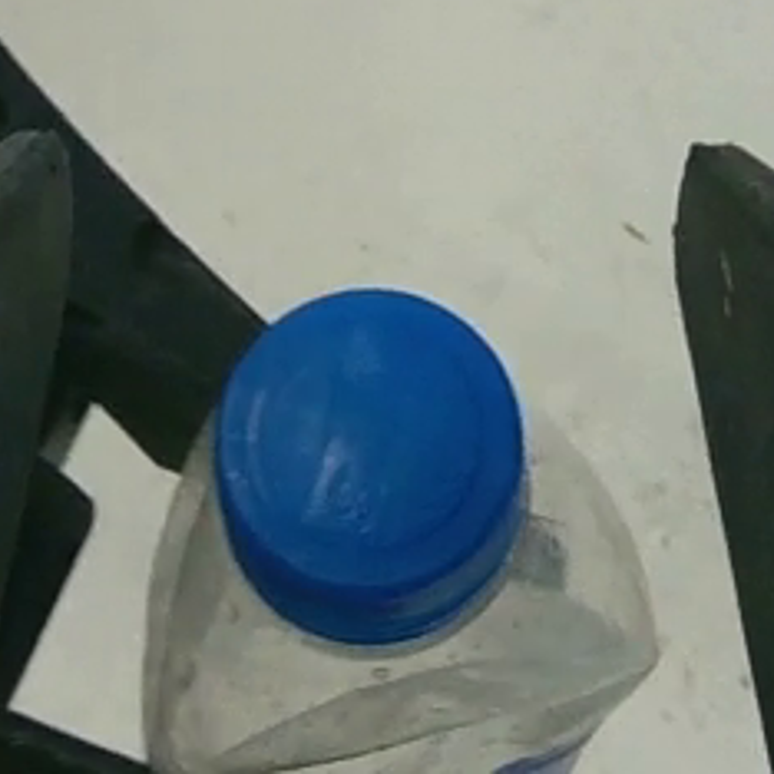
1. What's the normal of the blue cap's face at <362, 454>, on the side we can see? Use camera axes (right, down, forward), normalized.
[-0.10, -0.20, -0.97]
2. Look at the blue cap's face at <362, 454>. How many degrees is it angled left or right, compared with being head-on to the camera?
7 degrees left.
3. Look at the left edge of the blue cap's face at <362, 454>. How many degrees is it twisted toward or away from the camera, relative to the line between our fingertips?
6 degrees away.
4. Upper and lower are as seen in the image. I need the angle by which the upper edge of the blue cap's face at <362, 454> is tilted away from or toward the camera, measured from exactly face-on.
9 degrees away.
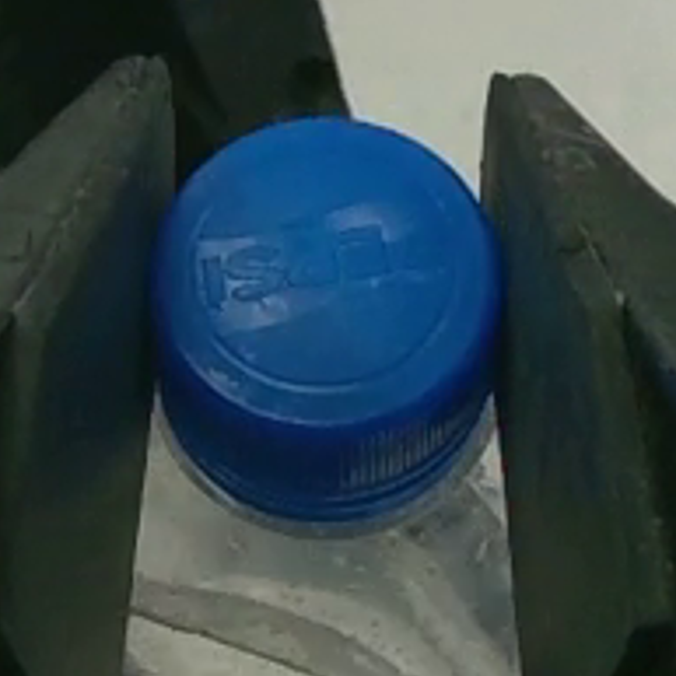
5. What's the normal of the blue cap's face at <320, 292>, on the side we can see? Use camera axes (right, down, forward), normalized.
[-0.11, -0.36, -0.93]
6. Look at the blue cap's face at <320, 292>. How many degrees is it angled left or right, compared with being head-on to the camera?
8 degrees left.
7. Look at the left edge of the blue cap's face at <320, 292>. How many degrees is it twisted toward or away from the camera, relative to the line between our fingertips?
6 degrees away.
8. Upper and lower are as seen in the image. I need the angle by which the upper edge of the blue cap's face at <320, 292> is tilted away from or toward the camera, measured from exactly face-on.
23 degrees away.
